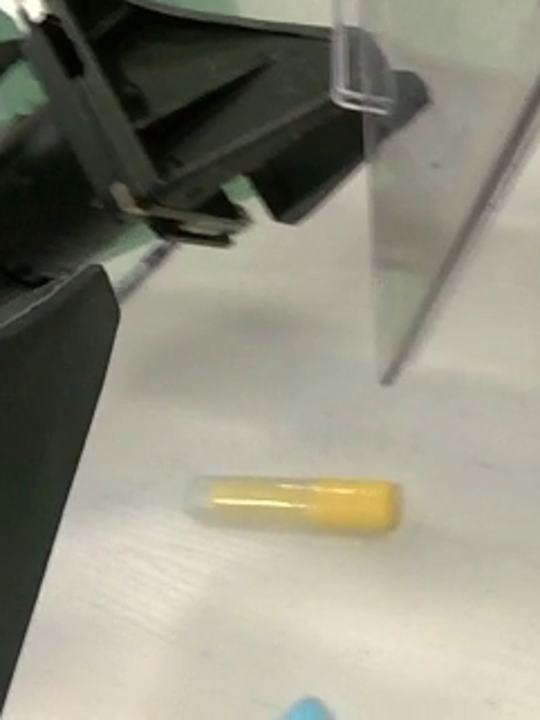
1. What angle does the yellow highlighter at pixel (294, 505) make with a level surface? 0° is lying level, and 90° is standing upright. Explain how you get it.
Ends: right (400, 510); left (186, 499)
Axis, left to right (right, down, forward): x=0.82, y=-0.02, z=-0.57
Up: x=-0.40, y=-0.50, z=-0.77
Result: 7°
